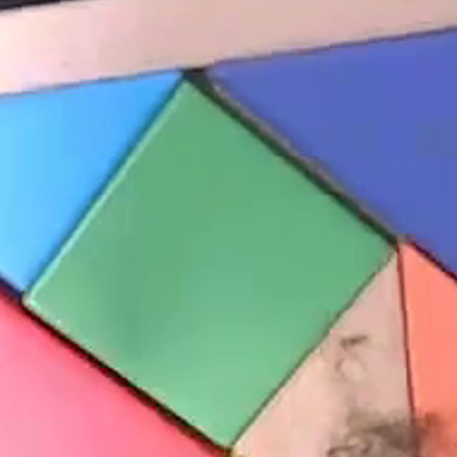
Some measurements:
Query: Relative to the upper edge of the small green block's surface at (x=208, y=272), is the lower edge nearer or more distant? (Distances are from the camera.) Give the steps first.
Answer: Normal (right, down, forward): x=0.08, y=0.21, z=-0.97
Result: more distant
